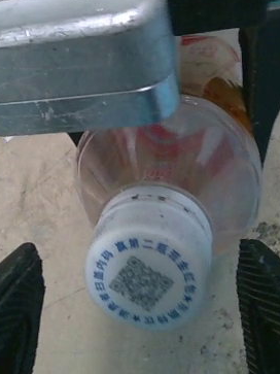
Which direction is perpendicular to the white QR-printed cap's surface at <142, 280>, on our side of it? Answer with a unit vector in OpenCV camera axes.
[-0.16, 0.43, -0.89]

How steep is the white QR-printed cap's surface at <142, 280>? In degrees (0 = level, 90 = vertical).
41 deg

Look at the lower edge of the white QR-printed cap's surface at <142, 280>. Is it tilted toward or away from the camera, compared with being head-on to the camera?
away from the camera

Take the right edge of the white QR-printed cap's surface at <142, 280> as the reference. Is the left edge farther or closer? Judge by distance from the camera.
farther

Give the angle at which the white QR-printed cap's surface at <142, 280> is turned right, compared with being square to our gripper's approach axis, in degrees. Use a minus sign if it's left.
-9

